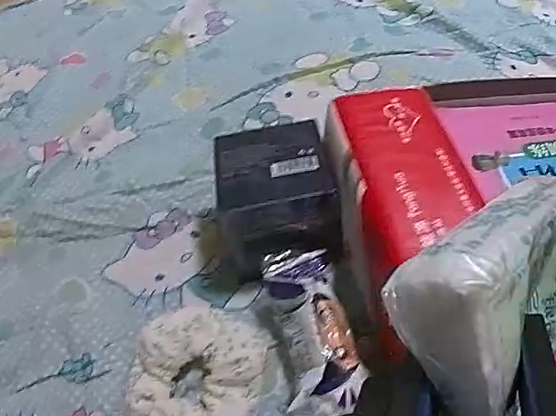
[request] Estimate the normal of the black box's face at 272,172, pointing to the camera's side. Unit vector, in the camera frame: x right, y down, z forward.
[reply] [-0.12, -0.64, -0.76]
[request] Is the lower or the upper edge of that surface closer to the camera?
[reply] lower
